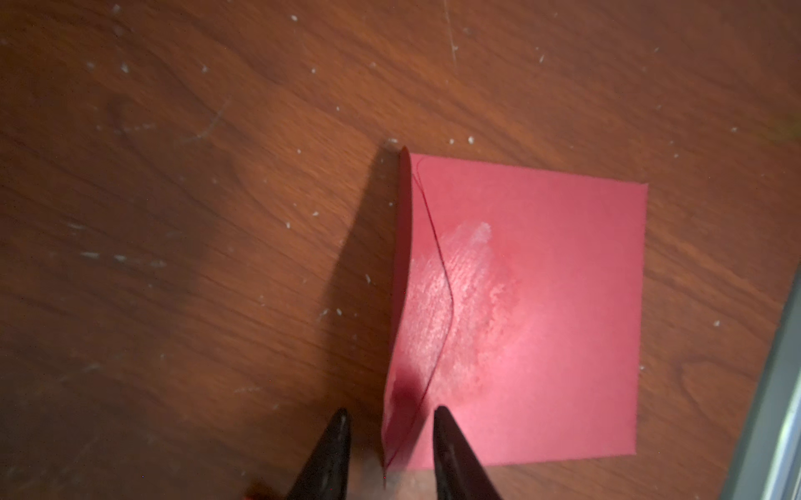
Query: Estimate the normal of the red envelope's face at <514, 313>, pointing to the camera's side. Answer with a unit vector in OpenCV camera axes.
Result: (0.24, 0.00, -0.97)
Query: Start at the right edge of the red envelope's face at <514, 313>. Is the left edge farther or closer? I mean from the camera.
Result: closer
